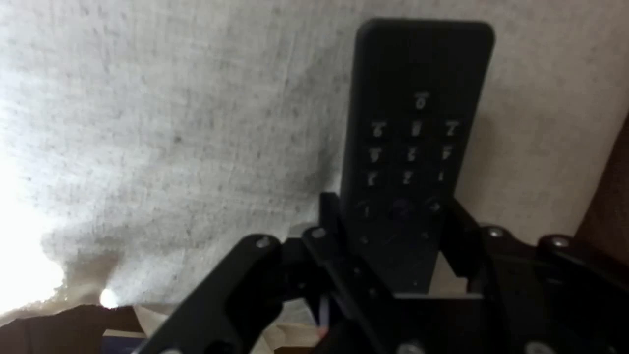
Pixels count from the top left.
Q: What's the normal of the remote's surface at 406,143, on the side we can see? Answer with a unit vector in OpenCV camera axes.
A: [0.08, 0.44, -0.89]
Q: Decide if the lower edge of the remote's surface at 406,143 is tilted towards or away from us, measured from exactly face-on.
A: away
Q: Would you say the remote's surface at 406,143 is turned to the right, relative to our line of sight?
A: yes
